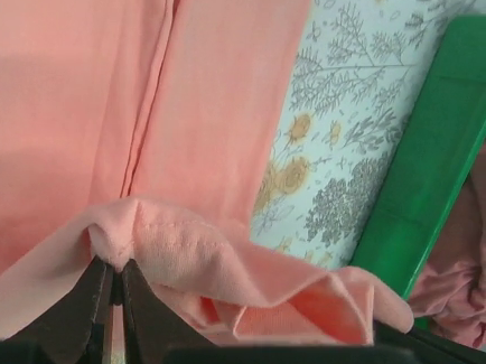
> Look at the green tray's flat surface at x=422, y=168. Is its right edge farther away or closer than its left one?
closer
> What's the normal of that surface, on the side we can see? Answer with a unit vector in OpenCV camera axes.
(-0.80, -0.10, -0.58)
